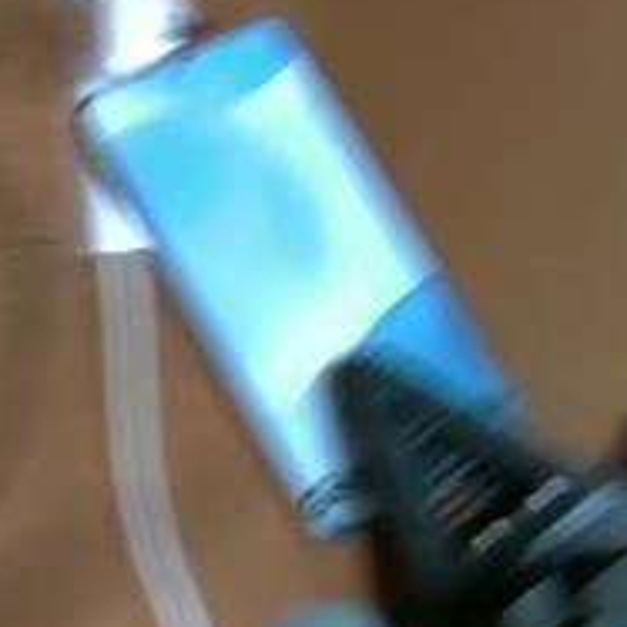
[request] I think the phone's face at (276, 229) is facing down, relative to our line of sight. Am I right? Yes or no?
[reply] No
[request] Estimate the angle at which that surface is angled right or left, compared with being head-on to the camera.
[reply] 23° right
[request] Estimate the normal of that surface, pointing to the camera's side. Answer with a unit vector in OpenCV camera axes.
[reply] (0.39, -0.37, -0.84)
